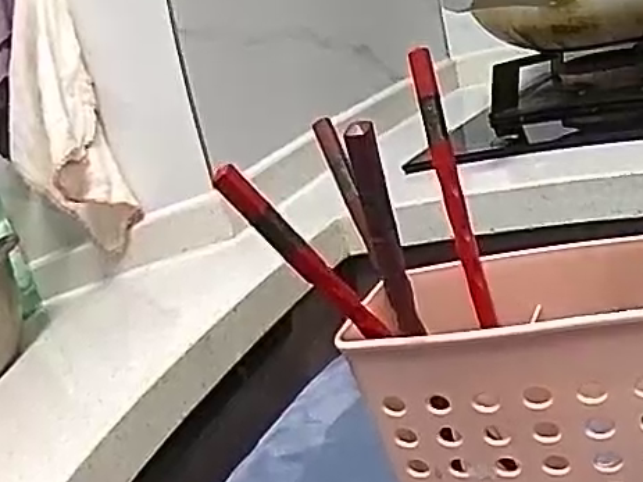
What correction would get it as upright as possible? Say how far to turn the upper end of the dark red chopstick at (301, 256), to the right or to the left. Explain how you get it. Ends: upper (216, 169); lower (388, 343)
Axis, lower to upper (right, down, forward): (-0.65, -0.66, -0.37)
Up: (-0.34, -0.90, -0.27)
Result: turn it 22 degrees to the right
